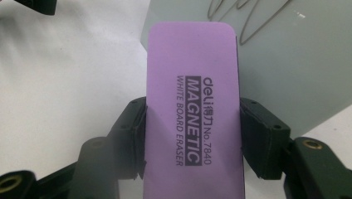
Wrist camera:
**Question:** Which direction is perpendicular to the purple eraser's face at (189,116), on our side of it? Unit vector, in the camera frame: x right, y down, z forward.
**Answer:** [-0.02, -0.13, -0.99]

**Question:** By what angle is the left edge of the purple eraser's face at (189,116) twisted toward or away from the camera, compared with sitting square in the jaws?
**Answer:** away from the camera by 2 degrees

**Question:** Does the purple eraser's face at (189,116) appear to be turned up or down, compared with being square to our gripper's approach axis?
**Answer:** up

